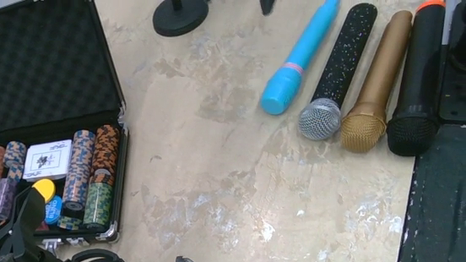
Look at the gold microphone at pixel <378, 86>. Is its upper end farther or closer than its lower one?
farther

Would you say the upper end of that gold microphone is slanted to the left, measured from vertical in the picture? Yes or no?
no

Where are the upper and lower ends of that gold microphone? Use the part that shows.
<407, 10> and <353, 151>

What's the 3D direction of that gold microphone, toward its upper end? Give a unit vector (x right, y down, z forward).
[0.36, -0.72, 0.59]

